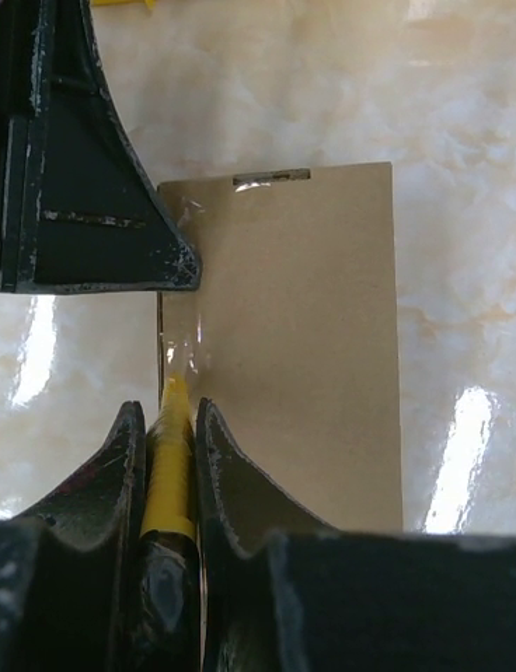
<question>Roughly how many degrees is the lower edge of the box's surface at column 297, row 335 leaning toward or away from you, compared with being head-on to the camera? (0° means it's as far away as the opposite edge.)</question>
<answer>2° toward.</answer>
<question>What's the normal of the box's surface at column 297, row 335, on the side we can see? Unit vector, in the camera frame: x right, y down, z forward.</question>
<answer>x=-0.09, y=-0.03, z=-1.00</answer>
